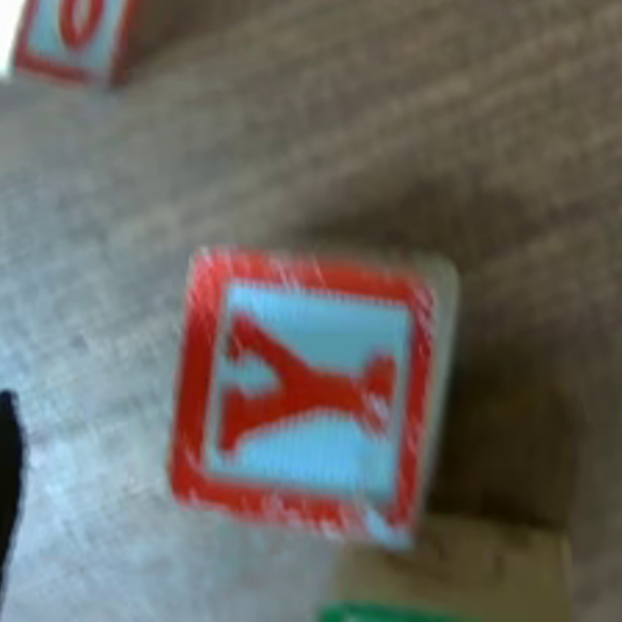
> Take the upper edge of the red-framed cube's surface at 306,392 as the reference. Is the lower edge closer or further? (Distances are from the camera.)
Further
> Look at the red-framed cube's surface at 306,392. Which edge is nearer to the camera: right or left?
The right edge
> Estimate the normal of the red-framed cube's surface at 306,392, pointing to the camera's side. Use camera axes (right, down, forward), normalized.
x=-0.23, y=0.09, z=-0.97
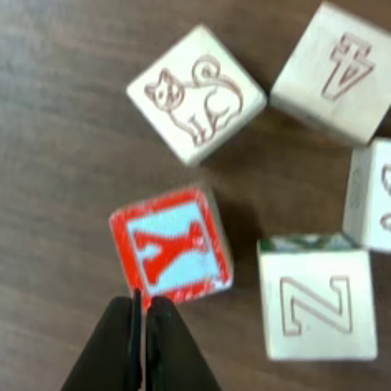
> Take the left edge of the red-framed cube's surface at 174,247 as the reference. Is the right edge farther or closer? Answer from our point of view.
Closer
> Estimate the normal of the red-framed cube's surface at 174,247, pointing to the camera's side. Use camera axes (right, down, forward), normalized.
x=-0.11, y=0.11, z=-0.99
